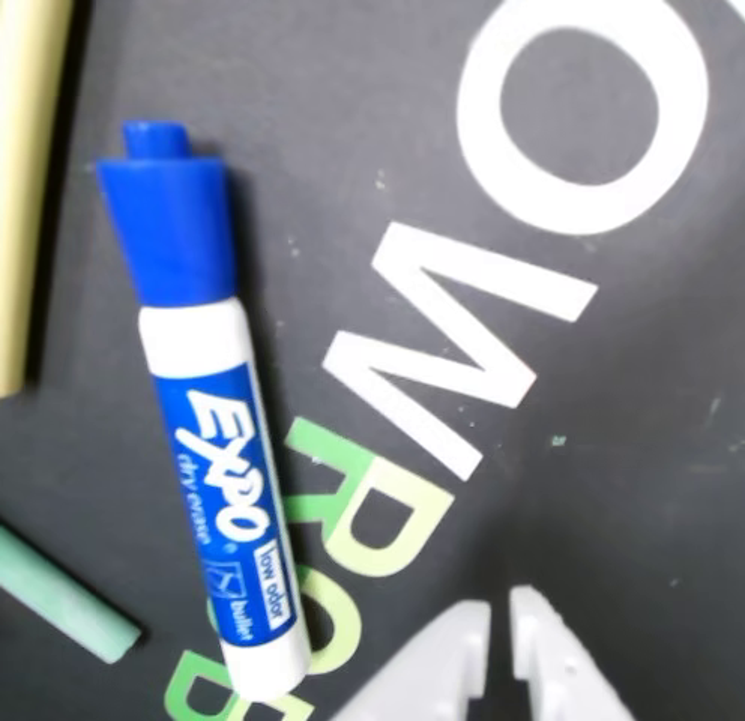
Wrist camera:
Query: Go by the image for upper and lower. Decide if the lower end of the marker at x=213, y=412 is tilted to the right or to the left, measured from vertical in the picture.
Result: To the right
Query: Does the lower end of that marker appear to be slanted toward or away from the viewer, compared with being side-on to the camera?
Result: Away from the viewer
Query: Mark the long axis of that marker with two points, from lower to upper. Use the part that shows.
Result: x=277, y=696 and x=149, y=122
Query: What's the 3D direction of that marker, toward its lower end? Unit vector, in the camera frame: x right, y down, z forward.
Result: (0.09, 0.94, 0.34)
